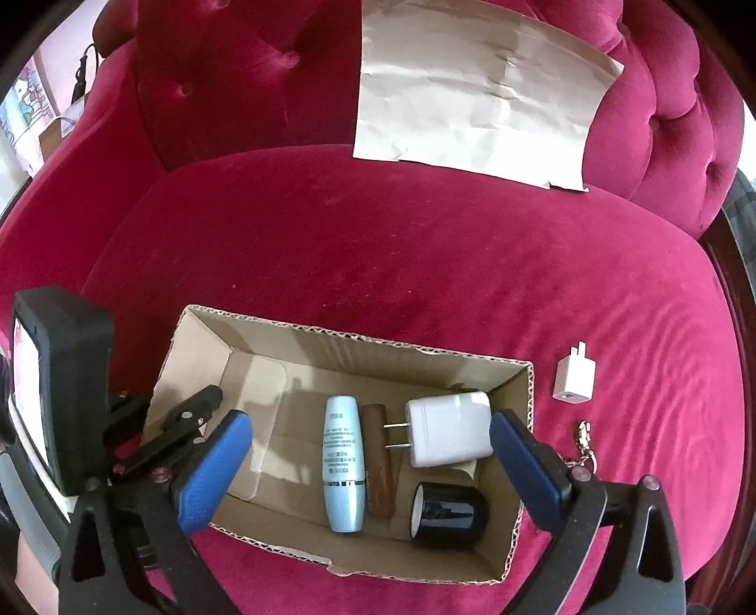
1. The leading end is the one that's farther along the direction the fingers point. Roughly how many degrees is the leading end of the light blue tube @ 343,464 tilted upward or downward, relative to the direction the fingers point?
47° upward
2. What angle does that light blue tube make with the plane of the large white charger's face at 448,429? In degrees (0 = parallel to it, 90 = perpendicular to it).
6°
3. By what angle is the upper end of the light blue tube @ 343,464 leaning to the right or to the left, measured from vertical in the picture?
3° to the left
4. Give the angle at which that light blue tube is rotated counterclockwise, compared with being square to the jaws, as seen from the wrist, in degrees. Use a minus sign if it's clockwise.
6
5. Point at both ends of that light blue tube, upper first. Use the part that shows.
340,395 and 348,533
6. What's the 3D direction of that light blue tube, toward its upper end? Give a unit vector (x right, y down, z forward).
x=-0.08, y=-0.85, z=0.53
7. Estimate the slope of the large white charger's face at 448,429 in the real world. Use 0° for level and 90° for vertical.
2°
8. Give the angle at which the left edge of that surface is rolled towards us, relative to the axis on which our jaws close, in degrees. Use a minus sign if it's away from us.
0
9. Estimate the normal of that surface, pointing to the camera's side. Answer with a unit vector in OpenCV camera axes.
x=0.01, y=-0.44, z=-0.90
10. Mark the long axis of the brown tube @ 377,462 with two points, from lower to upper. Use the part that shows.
384,519 and 371,403
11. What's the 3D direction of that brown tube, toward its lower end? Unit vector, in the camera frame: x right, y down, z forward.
x=0.10, y=0.90, z=-0.43
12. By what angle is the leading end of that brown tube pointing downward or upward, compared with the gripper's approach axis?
54° upward
